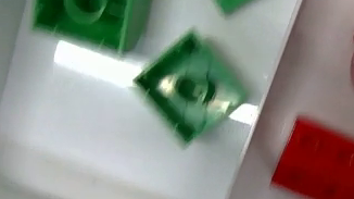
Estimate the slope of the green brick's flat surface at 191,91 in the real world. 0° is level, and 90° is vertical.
5°.
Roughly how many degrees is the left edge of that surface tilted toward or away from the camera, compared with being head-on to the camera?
Away from the camera by 6°.
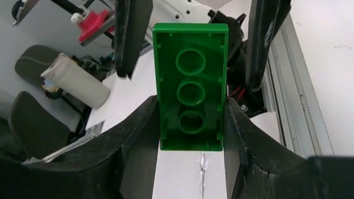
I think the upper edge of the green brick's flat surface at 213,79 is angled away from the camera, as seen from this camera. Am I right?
No.
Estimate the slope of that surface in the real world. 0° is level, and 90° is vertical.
76°.
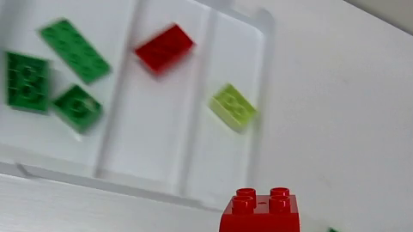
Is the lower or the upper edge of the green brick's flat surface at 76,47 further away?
The upper edge.
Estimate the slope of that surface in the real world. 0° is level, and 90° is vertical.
3°.
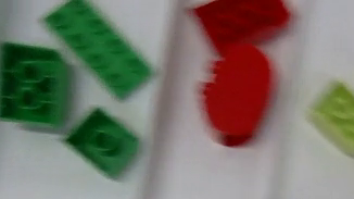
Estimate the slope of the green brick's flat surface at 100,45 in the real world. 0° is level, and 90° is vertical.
3°.
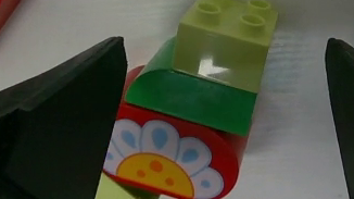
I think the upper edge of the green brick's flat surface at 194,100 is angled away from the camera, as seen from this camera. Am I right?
No.
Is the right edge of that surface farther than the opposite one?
No.
